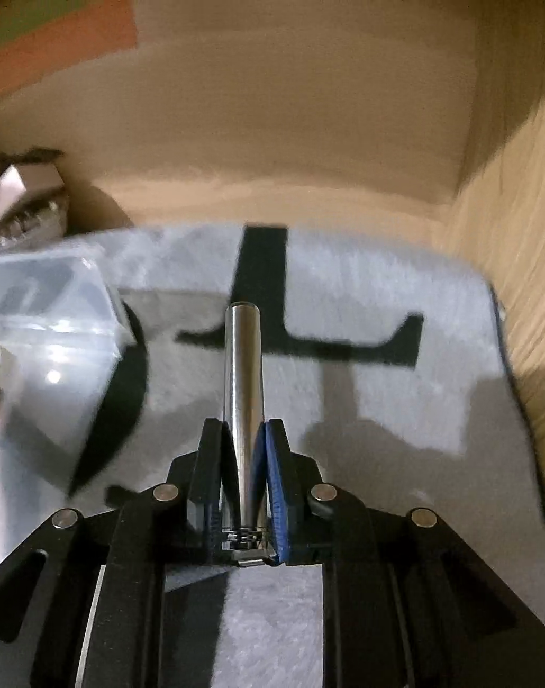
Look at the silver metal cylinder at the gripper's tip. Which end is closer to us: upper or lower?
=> the lower end
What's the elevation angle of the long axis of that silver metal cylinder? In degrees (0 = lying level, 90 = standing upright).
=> 3°
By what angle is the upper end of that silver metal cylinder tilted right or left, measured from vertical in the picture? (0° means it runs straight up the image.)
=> 0°
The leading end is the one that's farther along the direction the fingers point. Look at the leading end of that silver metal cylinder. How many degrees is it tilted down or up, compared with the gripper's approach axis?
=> up by 39°
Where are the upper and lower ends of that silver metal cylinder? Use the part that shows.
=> <244, 302> and <242, 549>
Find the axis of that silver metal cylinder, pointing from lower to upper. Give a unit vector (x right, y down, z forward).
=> (-0.05, -0.80, 0.60)
